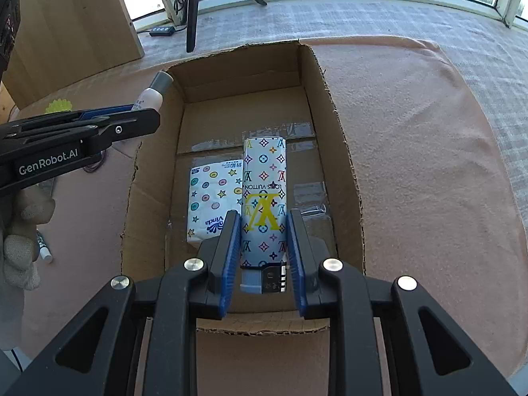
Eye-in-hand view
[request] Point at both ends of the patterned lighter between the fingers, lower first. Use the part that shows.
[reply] (262,293) and (263,136)
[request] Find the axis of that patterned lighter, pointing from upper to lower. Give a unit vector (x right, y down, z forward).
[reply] x=0.00, y=0.98, z=-0.21
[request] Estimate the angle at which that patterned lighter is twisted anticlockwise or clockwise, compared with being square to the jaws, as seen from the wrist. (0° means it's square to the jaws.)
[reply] 0 degrees
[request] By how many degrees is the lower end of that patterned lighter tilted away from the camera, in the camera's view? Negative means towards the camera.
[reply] -9
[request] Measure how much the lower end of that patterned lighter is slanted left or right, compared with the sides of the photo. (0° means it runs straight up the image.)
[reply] 0 degrees
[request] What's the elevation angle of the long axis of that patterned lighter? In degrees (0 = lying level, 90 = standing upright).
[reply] 9 degrees
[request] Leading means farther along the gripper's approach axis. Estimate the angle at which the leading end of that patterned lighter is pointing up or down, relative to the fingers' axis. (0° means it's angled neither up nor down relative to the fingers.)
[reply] up by 53 degrees
